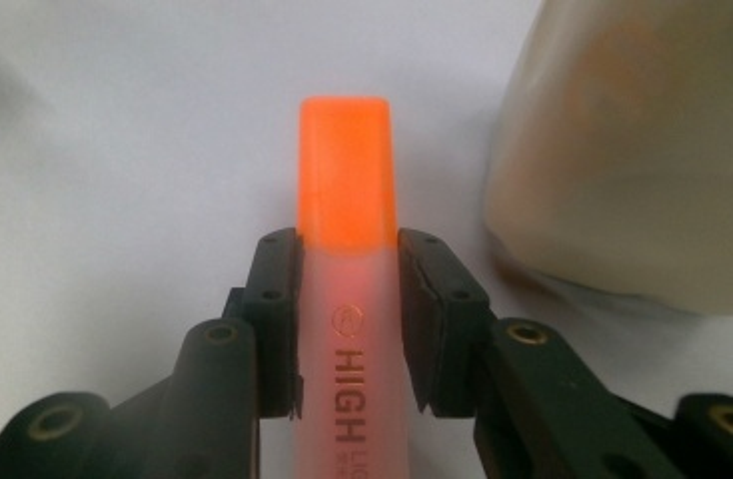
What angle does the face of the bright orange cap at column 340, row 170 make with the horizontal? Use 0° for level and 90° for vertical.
10°

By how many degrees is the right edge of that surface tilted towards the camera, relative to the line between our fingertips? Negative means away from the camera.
10

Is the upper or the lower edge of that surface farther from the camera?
the upper edge

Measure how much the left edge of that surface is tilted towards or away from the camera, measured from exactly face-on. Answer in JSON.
{"direction": "away", "degrees": 6}

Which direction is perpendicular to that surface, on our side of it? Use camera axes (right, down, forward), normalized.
[-0.04, -0.28, -0.96]

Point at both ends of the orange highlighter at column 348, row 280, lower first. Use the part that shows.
column 358, row 478 and column 338, row 97

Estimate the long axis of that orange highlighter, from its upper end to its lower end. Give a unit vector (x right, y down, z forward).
[0.06, 0.96, -0.26]

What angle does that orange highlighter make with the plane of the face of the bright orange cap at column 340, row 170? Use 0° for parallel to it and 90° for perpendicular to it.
1°

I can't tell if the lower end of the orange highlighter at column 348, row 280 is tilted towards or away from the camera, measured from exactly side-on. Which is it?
towards

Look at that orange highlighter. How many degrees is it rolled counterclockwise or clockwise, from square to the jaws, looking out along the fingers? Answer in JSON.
{"direction": "counterclockwise", "degrees": 2}

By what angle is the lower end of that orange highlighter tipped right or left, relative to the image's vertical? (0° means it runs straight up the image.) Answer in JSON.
{"direction": "right", "degrees": 3}

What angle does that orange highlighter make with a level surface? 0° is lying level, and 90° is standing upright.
10°

